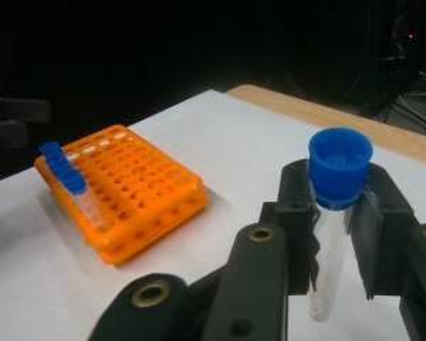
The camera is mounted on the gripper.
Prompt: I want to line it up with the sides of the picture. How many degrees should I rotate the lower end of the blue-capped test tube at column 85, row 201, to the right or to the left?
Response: turn it left by 31 degrees

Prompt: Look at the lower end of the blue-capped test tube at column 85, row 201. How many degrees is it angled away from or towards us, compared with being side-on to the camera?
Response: away by 48 degrees

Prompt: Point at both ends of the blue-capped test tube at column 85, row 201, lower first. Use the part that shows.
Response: column 103, row 231 and column 67, row 170

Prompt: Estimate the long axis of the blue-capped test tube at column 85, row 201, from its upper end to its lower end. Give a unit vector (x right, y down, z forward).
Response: x=0.05, y=0.67, z=0.74

